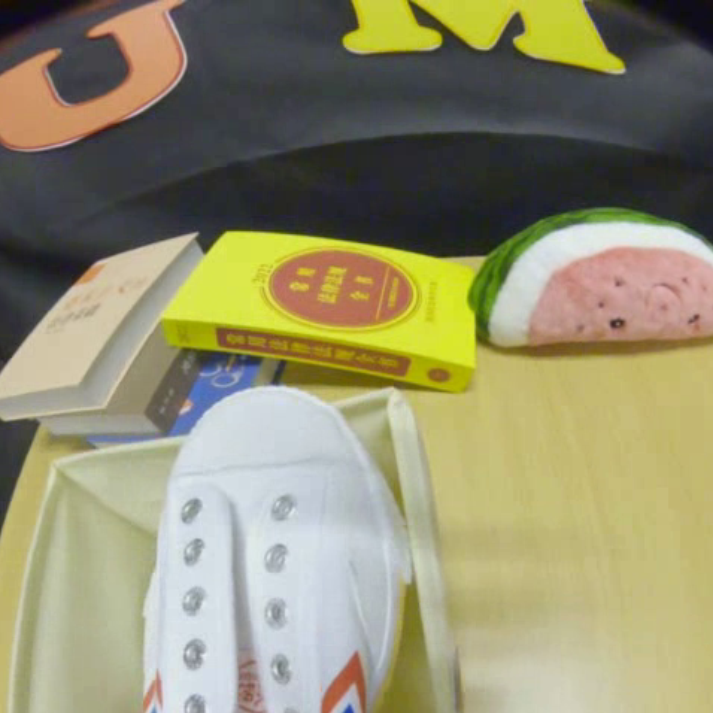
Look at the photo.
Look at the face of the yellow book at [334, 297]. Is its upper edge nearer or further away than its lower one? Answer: further away
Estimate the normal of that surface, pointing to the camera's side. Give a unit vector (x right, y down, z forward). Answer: [0.13, -0.67, -0.73]
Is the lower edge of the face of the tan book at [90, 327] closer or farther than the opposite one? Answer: closer
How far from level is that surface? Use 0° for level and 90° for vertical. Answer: 2°
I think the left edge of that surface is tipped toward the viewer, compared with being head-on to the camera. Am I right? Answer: no
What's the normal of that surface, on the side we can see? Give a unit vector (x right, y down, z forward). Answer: [-0.19, -0.72, -0.66]
